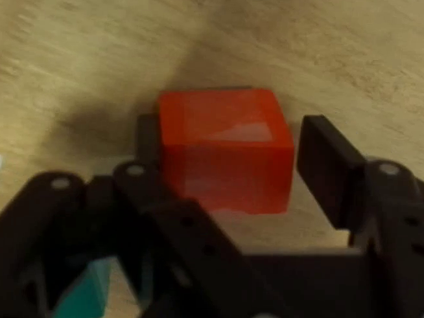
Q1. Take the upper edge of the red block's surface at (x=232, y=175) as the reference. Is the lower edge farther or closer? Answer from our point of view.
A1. farther

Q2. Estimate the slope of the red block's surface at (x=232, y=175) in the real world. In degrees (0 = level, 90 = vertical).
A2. 2°

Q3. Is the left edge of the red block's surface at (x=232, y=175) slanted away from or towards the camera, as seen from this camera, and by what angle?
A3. towards the camera by 11°

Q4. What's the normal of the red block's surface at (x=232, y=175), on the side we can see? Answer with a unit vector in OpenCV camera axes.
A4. (0.13, 0.42, -0.90)

